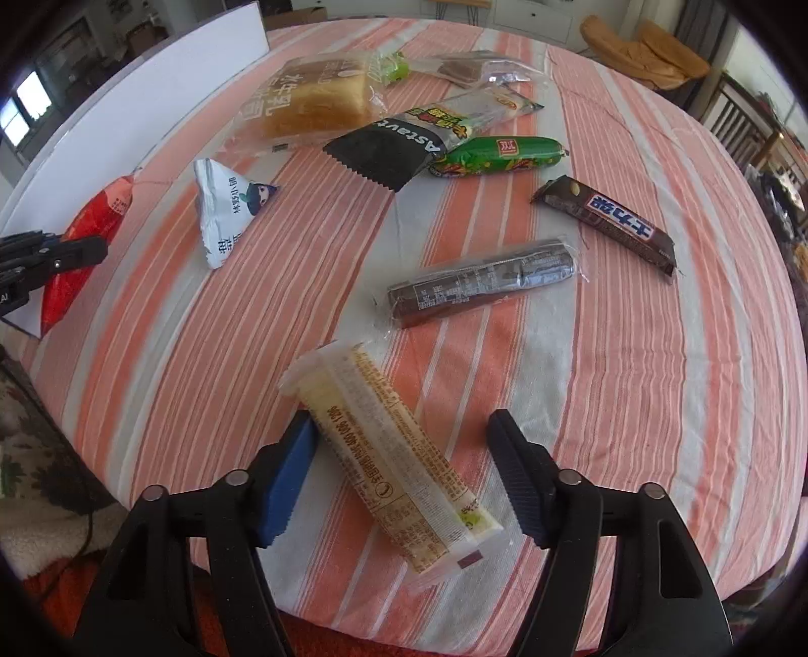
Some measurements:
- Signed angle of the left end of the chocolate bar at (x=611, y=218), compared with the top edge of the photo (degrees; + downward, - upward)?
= -31
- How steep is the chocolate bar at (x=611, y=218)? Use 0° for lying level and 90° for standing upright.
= 3°
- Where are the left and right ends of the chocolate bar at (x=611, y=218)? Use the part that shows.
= (x=538, y=179) and (x=678, y=264)
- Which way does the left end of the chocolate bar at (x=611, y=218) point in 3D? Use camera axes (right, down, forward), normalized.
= [-0.86, -0.46, 0.23]
